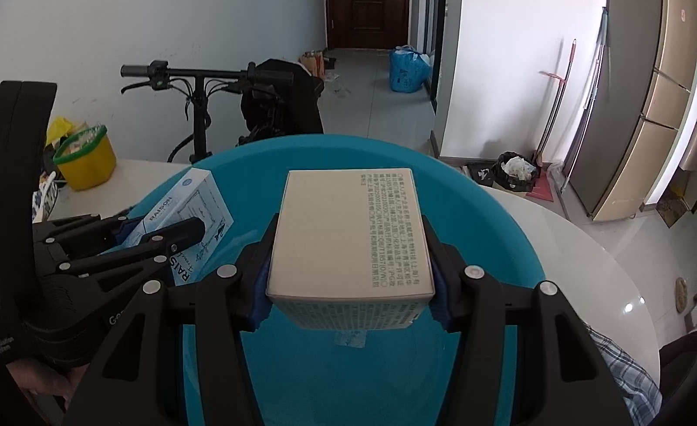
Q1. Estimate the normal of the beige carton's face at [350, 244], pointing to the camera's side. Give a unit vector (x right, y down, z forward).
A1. [-0.03, -0.55, -0.83]

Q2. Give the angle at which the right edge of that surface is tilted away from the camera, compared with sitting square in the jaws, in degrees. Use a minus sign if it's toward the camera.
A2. -2

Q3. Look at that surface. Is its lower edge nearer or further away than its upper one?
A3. nearer

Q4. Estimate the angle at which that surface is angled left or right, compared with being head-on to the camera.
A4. 2 deg left

